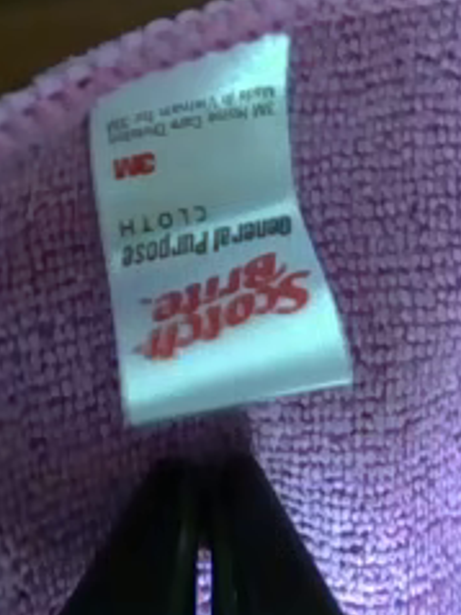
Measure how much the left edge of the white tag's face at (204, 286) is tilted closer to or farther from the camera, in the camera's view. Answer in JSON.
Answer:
{"direction": "closer", "degrees": 12}
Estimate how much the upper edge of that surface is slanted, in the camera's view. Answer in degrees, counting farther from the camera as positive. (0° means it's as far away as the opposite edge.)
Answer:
-8
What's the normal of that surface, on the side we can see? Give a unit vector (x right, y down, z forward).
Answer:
x=0.24, y=0.15, z=-0.96
